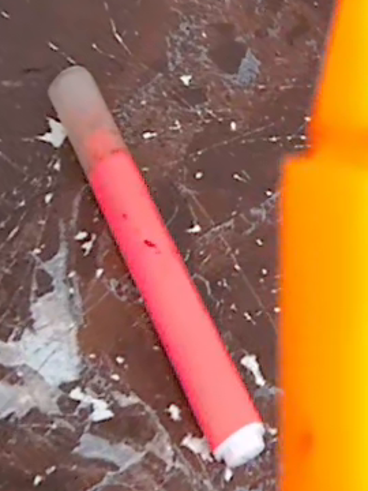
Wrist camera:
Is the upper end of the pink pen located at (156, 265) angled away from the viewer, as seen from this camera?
yep

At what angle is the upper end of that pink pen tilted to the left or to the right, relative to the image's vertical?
25° left

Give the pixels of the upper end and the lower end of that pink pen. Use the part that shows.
(63, 69) and (249, 459)

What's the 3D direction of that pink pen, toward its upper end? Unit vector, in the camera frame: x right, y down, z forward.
[-0.42, -0.80, 0.43]

